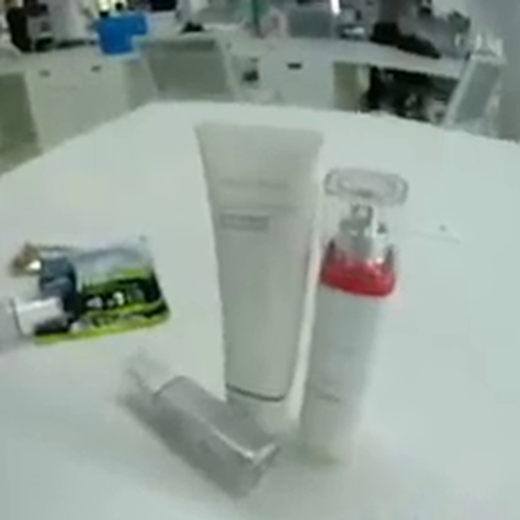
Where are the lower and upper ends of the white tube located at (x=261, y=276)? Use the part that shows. (x=252, y=430) and (x=259, y=123)
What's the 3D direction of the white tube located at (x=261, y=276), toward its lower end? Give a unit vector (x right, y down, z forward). x=-0.02, y=0.90, z=0.43
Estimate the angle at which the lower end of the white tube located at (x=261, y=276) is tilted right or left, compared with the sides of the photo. 1 degree left
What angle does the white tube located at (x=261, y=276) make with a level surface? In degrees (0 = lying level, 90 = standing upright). 86 degrees
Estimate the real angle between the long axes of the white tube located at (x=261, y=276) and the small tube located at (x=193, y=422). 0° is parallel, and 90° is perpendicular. 89 degrees
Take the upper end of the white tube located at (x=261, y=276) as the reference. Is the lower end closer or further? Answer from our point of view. Further
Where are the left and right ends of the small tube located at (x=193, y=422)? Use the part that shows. (x=124, y=368) and (x=263, y=475)
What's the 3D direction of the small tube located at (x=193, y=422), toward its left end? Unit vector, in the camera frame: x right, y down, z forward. x=-0.77, y=-0.30, z=0.57
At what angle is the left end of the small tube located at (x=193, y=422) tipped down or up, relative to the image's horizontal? 38 degrees up
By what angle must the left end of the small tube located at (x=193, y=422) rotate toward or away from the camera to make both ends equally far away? Turn it 33 degrees toward the camera
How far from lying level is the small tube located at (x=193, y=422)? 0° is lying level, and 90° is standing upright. 2 degrees
